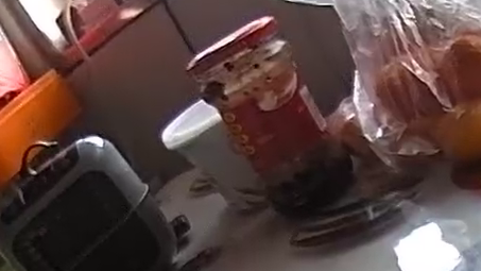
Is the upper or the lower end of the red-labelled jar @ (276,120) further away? lower
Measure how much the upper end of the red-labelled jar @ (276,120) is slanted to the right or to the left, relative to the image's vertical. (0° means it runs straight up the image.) 30 degrees left
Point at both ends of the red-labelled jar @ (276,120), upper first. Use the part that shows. (226,35) and (326,207)
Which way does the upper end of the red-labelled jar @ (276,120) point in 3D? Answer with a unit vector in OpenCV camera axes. [-0.52, -0.82, -0.22]
